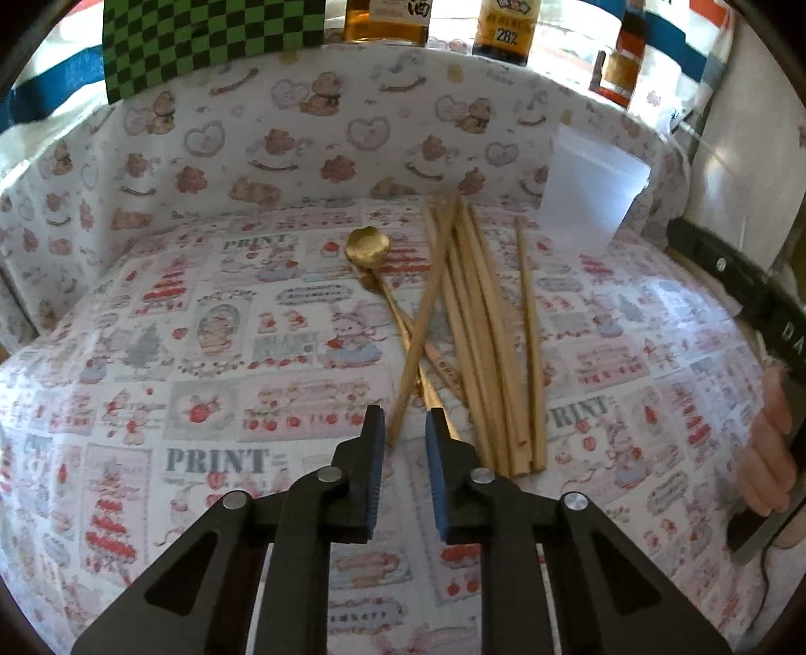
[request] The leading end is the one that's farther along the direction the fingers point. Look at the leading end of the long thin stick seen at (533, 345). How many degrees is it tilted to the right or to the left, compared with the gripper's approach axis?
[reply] 16° right.
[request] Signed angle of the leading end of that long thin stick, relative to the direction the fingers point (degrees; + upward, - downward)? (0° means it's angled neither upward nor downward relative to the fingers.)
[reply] 34
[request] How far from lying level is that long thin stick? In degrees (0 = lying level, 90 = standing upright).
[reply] 1°.
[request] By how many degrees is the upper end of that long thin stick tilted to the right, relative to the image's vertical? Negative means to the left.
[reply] -4
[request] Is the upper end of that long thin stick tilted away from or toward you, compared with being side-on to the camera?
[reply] Away.
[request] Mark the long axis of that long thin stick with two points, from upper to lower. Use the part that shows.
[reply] (516, 219) and (535, 472)
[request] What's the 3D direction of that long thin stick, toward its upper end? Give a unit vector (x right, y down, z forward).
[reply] (0.22, -0.71, 0.67)
